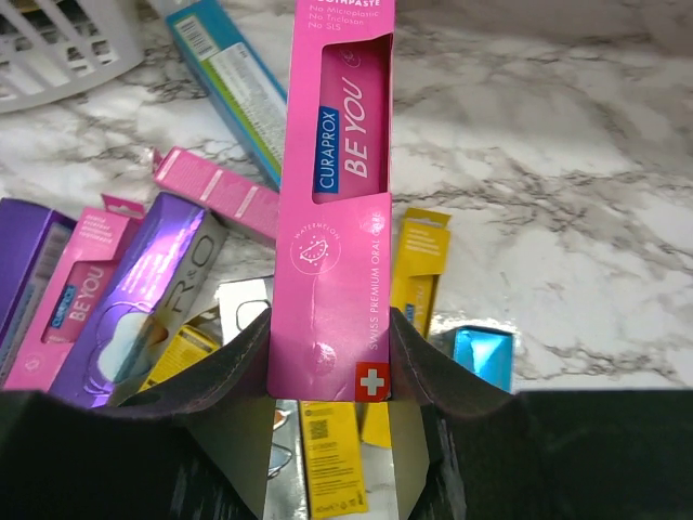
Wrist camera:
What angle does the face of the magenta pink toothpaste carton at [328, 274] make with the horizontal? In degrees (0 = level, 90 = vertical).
3 degrees
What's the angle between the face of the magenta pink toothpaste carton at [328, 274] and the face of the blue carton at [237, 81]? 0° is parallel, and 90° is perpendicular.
4 degrees
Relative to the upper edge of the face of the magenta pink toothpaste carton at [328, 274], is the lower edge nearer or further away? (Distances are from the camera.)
nearer
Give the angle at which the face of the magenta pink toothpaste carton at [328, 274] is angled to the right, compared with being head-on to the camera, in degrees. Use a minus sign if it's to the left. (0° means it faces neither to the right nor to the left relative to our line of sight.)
1
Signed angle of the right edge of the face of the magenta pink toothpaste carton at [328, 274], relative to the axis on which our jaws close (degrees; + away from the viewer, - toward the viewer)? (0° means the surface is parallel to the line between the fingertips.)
4
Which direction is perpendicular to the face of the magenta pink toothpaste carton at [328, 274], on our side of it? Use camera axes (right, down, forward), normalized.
[0.06, -0.24, -0.97]
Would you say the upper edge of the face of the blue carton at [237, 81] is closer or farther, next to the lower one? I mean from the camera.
farther
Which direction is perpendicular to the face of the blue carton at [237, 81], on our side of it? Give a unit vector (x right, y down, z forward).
[-0.02, -0.24, -0.97]
